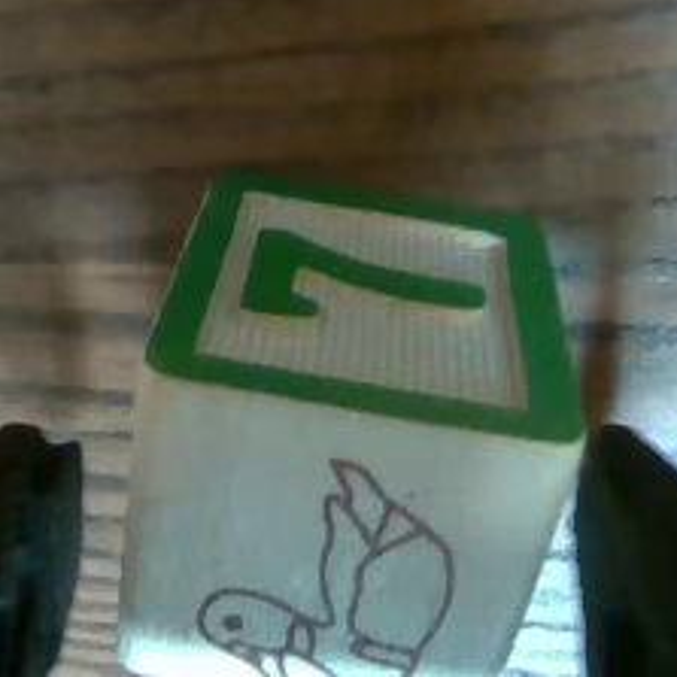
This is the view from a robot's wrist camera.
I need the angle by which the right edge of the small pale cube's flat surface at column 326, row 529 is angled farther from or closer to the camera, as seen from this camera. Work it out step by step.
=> Normal (right, down, forward): (-0.06, 0.53, -0.85)
Result: closer to the camera by 6°
